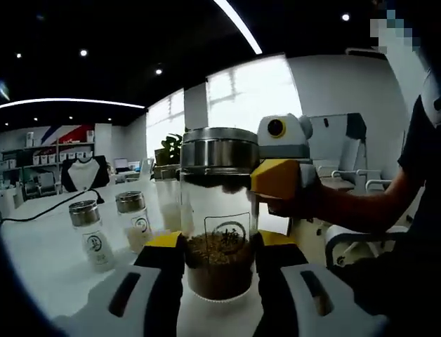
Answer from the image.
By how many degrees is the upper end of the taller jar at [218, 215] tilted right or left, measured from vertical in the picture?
left by 1°
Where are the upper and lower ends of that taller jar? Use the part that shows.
[217, 127] and [219, 300]
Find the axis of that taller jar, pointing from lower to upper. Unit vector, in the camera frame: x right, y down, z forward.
(0.00, -1.00, 0.03)
